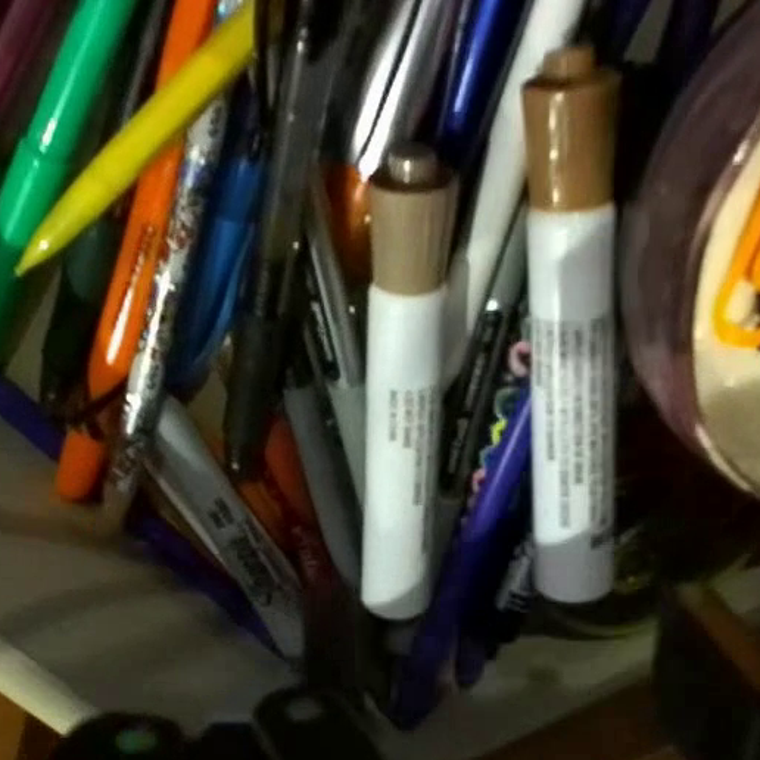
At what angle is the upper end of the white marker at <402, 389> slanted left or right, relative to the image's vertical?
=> 3 degrees right
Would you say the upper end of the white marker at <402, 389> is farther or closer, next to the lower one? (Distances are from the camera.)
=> closer
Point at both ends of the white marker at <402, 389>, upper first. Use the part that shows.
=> <414, 145> and <391, 619>
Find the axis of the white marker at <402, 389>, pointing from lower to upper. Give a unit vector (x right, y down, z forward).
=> x=0.03, y=-0.87, z=-0.49
